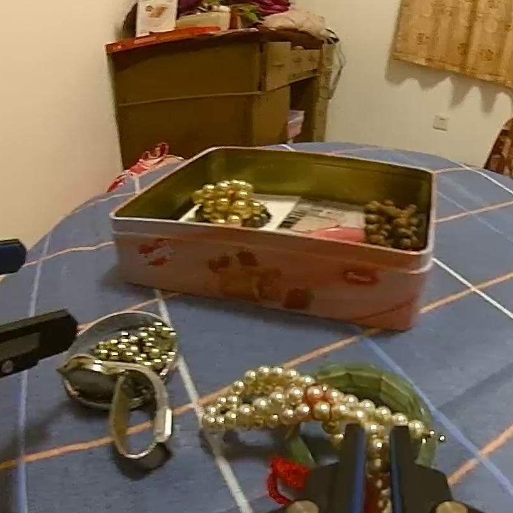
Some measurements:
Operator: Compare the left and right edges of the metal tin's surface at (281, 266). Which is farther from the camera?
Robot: The left edge
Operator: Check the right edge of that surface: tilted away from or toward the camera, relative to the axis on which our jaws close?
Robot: Toward
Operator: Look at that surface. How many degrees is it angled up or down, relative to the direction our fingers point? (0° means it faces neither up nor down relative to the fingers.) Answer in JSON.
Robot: {"direction": "down", "degrees": 24}
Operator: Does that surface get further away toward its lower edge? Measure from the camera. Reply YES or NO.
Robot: YES
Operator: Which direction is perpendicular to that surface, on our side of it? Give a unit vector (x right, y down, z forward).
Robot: x=-0.38, y=0.45, z=-0.81
